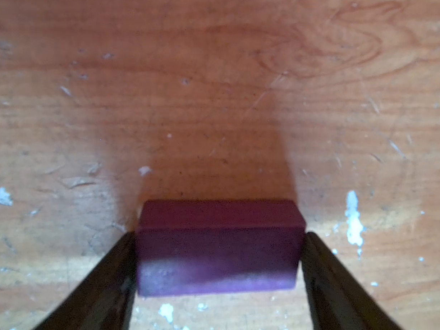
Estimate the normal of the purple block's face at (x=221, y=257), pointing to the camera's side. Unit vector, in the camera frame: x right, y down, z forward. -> [0.11, 0.43, -0.90]
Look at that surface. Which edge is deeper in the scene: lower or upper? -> the lower edge
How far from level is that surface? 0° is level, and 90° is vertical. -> 2°
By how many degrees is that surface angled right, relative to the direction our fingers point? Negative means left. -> 6
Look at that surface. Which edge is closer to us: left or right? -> the left edge
